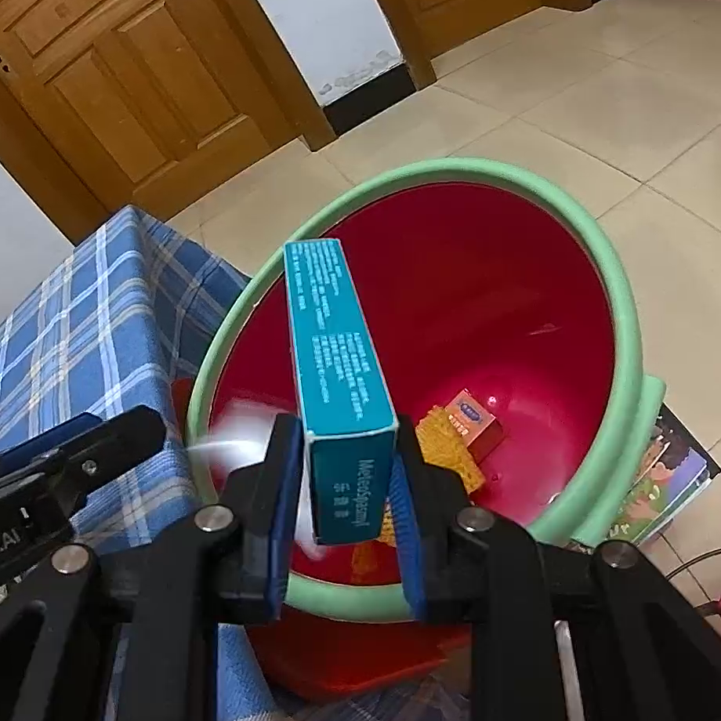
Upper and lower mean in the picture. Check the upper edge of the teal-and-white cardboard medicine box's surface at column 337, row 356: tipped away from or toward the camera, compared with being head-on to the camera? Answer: away
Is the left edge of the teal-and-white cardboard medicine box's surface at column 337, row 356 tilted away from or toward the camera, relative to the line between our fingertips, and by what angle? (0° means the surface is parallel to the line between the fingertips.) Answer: 0 degrees
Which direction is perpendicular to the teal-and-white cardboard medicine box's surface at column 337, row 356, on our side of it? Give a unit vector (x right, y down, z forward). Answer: (0.02, -0.77, -0.64)
